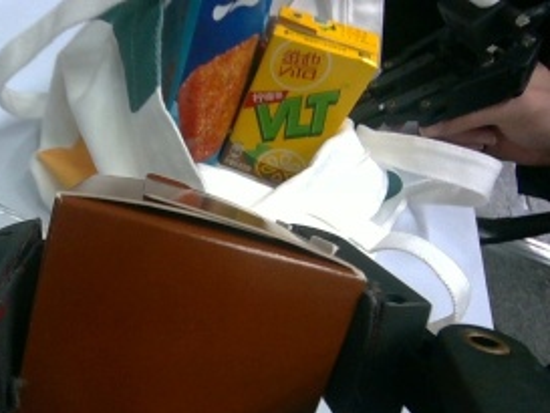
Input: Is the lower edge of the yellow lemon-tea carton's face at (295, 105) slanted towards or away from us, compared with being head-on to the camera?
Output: away
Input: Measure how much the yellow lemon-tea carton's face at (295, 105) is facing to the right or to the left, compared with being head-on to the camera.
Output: 6° left
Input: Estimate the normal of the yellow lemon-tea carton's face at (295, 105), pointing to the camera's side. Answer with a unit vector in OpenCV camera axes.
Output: [-0.13, 0.66, -0.74]
